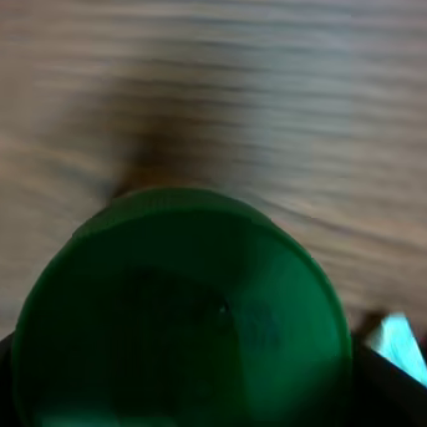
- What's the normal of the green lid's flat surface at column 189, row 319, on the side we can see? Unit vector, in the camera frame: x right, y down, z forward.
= [0.12, 0.08, -0.99]
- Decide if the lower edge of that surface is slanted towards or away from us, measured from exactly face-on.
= Away from us.
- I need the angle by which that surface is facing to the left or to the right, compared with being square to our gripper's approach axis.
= 4 deg to the right.
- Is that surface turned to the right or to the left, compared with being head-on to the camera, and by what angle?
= 4 deg to the right.
